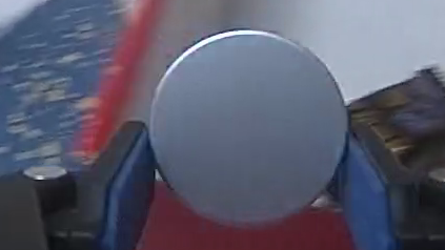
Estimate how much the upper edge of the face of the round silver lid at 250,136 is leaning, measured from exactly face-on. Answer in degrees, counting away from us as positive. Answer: -7
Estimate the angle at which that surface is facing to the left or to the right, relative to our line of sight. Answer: 0°
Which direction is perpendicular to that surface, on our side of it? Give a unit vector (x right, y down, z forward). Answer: x=-0.04, y=0.11, z=-0.99
